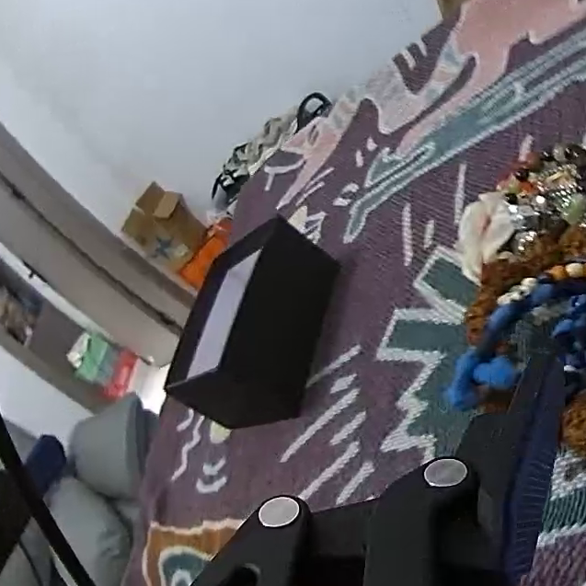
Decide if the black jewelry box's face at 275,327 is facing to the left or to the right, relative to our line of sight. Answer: Right.
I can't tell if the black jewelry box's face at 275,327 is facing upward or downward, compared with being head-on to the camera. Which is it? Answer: Up.
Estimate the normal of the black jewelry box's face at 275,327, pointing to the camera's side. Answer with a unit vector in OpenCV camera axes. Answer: (0.55, -0.25, -0.80)
